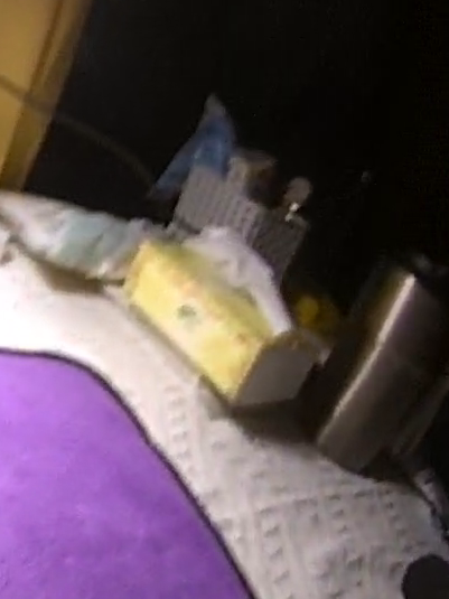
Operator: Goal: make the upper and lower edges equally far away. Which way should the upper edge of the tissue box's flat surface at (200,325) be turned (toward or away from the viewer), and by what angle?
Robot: 0°
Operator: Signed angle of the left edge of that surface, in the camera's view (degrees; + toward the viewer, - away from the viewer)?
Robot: -37
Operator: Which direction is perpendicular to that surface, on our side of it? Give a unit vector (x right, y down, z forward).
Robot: x=-0.57, y=-0.02, z=-0.82
